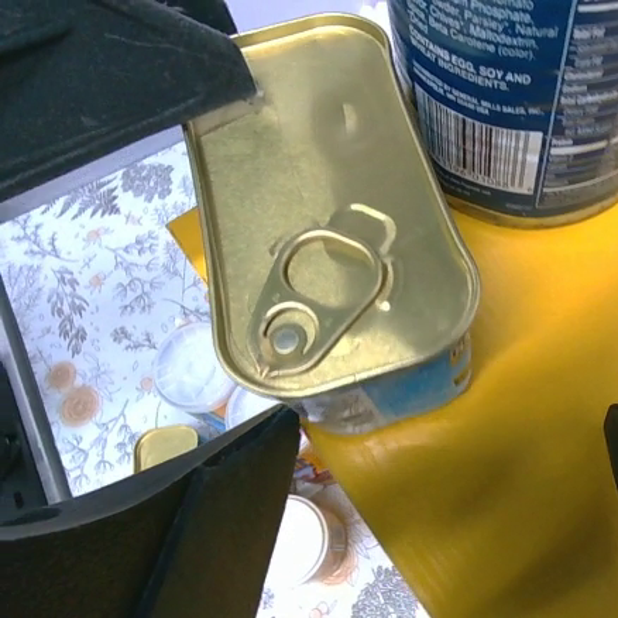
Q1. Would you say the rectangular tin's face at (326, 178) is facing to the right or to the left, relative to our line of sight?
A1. Left.

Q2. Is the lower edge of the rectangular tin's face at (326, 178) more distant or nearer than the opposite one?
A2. Nearer.

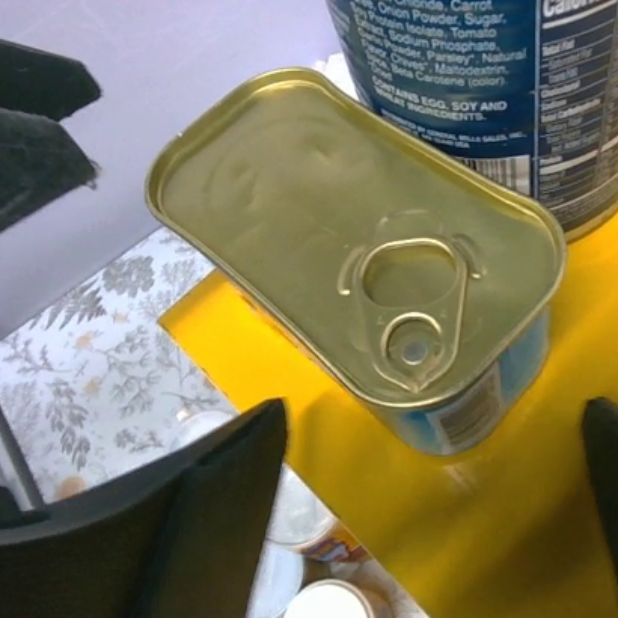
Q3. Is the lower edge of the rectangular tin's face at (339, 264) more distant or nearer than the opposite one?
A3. Nearer.

